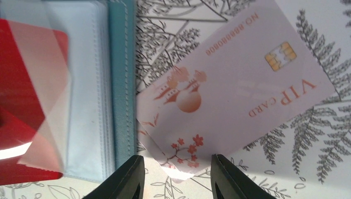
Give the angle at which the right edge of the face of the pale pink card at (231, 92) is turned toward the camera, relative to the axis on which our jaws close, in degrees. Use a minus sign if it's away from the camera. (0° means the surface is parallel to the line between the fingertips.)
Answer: 7
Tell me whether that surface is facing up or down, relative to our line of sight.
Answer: down
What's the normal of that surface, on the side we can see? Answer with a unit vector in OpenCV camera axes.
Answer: (-0.16, 0.20, -0.97)
